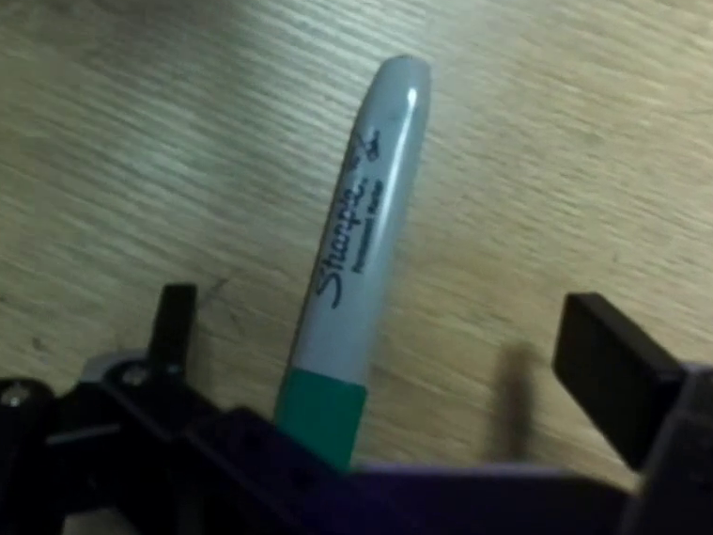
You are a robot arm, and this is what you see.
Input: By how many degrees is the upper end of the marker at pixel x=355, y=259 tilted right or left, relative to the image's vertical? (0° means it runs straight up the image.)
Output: right by 15 degrees
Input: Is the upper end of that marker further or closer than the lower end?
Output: further
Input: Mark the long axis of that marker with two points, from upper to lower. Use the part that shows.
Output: x=408, y=56 and x=303, y=458
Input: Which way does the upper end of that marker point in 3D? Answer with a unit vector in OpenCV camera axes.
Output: x=0.24, y=-0.95, z=0.22
